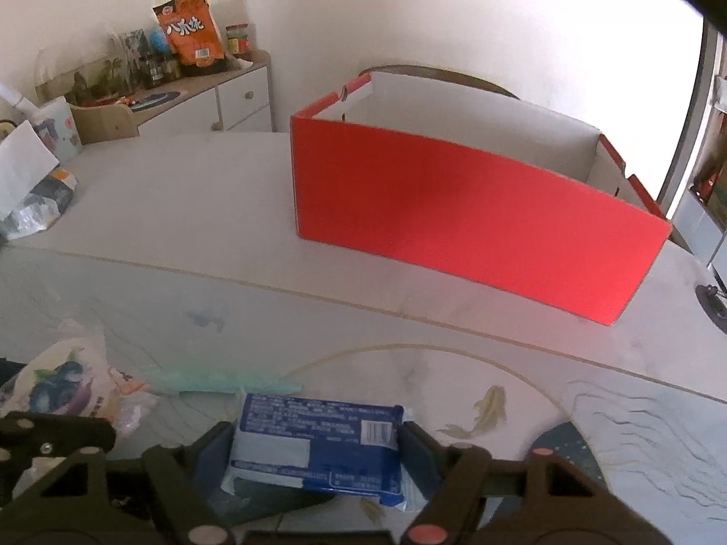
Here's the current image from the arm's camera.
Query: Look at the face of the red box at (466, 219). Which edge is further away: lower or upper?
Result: lower
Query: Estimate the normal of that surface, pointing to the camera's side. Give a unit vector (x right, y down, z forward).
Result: (-0.30, 0.65, -0.70)
